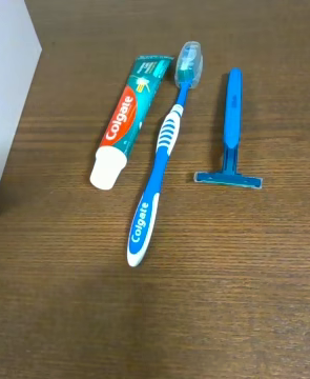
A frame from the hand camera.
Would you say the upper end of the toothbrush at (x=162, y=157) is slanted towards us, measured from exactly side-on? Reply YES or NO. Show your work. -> Ends: upper (x=197, y=42); lower (x=129, y=265)
Axis, lower to upper (right, down, forward): [0.25, -0.83, 0.50]
Result: NO
